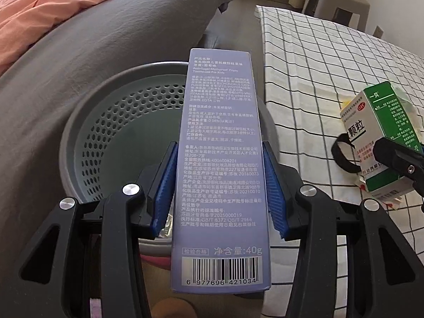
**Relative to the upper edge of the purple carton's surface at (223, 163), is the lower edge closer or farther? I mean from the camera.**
Closer

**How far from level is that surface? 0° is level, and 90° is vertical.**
4 degrees

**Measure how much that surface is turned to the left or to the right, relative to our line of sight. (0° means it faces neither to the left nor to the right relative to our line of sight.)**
7 degrees right

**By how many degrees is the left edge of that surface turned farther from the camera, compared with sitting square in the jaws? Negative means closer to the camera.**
-5

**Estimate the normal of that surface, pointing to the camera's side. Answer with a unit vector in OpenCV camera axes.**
(0.07, -0.40, -0.91)

